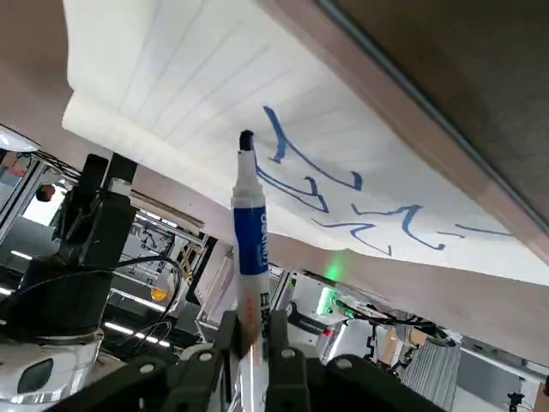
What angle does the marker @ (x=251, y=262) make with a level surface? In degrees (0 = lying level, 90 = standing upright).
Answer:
58°
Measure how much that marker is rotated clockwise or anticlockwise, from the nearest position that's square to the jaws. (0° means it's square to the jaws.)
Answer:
Anticlockwise by 2°
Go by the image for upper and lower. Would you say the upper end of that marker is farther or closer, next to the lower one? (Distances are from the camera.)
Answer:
Closer
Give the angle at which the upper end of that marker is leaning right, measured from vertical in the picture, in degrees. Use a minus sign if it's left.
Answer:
-3
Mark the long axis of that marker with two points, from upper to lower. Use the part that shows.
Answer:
(x=245, y=130) and (x=259, y=411)
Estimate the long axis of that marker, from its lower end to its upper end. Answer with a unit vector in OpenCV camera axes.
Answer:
x=-0.04, y=-0.99, z=-0.15
